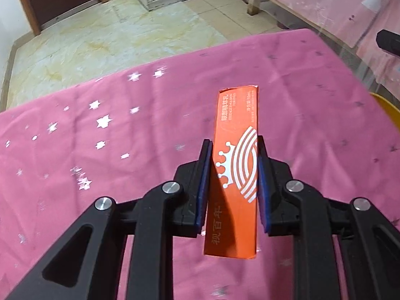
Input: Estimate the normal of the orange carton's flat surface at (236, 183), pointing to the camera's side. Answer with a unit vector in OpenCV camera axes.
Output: x=-0.41, y=-0.36, z=-0.84
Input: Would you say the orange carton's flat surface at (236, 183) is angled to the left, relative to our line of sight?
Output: Yes
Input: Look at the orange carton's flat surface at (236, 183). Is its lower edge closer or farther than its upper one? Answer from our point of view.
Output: Closer
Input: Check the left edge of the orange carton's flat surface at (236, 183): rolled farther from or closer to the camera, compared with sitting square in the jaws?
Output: Farther
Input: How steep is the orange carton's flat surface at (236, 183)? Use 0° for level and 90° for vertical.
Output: 21 degrees
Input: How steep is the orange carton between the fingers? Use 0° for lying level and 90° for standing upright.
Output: 4 degrees
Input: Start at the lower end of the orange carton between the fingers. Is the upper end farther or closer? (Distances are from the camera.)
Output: Farther
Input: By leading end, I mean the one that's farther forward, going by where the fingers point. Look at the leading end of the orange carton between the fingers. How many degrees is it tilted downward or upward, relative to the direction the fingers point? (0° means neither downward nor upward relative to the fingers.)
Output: Up by 38 degrees
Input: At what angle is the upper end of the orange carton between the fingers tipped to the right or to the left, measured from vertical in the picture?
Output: Right by 3 degrees
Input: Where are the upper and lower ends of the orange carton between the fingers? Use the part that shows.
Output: (237, 84) and (229, 258)
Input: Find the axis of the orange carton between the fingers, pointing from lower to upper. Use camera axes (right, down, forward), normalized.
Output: x=0.12, y=-0.93, z=0.35
